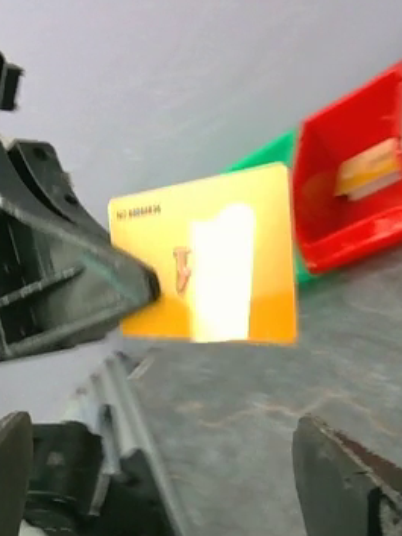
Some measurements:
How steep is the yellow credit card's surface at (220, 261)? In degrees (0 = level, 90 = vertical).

42 degrees

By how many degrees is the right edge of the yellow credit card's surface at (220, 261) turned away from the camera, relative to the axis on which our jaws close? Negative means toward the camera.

-43

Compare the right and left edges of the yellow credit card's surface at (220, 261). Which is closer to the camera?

right

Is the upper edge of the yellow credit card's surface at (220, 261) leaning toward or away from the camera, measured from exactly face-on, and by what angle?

2 degrees toward

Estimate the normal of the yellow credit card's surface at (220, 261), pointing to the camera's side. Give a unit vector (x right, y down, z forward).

(-0.64, 0.04, -0.77)

